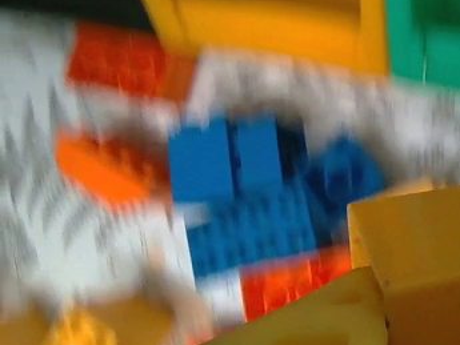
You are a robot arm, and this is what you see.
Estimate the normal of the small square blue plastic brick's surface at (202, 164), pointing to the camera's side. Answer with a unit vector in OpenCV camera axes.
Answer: x=-0.55, y=-0.06, z=-0.83
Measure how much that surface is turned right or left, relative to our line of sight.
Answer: left by 36 degrees
